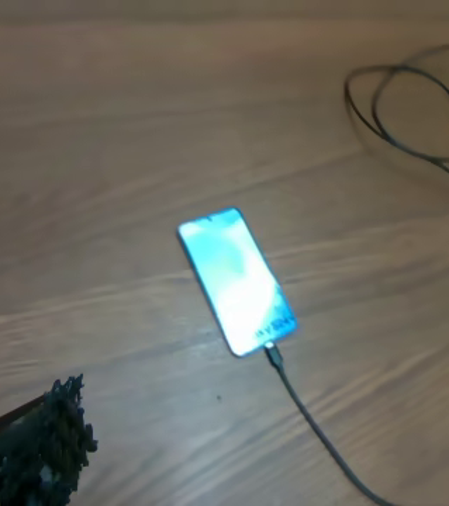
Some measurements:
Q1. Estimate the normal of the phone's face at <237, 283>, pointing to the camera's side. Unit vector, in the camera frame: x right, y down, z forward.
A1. [0.12, -0.40, -0.91]

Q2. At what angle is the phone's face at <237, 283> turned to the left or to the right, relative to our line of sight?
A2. to the right by 9 degrees

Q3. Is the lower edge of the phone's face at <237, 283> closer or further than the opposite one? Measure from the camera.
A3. closer

